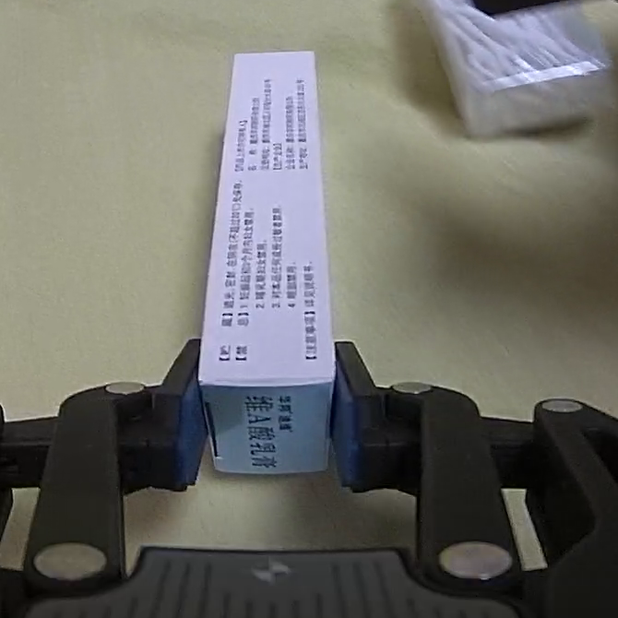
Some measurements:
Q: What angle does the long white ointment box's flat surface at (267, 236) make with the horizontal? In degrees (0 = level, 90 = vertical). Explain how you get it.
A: Normal (right, down, forward): [-0.04, -0.62, -0.79]
Up: [-0.08, -0.51, -0.86]
Result: 8°.
